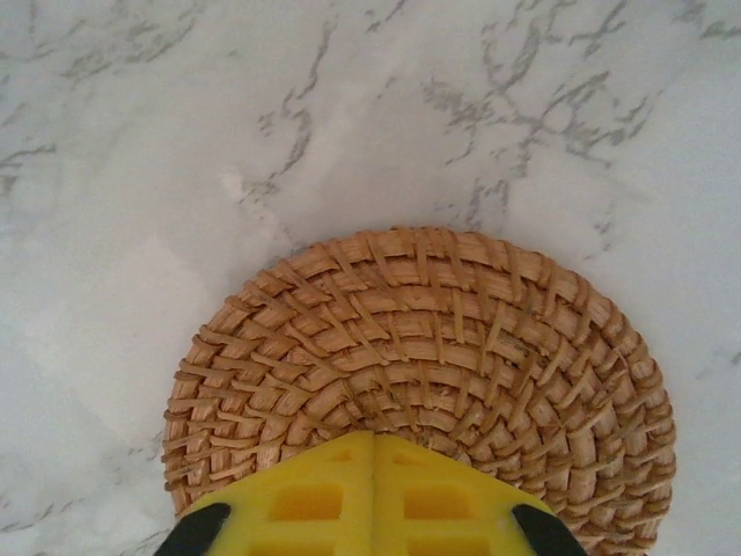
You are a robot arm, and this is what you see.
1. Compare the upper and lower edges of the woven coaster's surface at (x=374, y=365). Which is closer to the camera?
the upper edge
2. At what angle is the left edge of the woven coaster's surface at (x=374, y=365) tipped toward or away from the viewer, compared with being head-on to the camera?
away from the viewer by 7 deg
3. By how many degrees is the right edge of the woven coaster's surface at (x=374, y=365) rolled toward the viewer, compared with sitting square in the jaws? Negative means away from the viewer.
6
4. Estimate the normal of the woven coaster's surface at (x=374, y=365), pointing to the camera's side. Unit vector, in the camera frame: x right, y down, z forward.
(-0.12, 0.28, -0.95)
